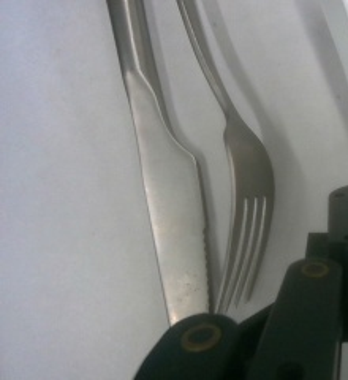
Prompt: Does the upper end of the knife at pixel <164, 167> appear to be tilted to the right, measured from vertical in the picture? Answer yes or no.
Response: no

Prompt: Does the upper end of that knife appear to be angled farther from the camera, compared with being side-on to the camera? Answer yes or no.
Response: yes

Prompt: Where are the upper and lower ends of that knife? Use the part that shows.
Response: <122, 0> and <201, 314>

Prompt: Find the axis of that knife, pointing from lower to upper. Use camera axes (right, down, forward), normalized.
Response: (-0.22, -0.97, 0.12)

